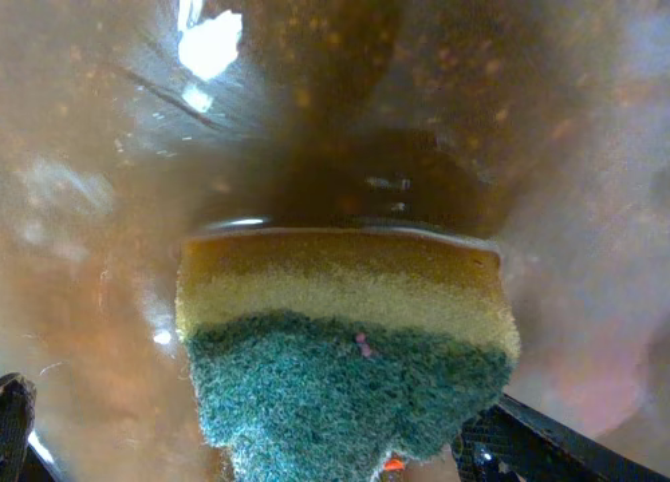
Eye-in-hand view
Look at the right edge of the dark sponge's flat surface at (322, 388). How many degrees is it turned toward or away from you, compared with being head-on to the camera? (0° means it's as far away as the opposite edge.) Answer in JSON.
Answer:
{"direction": "away", "degrees": 1}
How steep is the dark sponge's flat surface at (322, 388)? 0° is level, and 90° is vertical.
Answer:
12°
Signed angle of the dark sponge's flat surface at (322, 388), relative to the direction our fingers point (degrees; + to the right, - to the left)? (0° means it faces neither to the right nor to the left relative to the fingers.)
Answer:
-9
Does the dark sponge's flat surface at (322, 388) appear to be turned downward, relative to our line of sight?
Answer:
yes
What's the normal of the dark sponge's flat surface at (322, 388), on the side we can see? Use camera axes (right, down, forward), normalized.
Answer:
[0.06, 0.26, -0.97]
